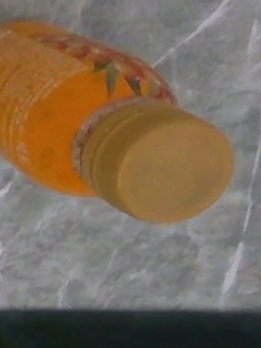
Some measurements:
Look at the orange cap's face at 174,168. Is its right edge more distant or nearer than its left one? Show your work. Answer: Normal (right, down, forward): [0.52, 0.38, -0.77]
Result: more distant
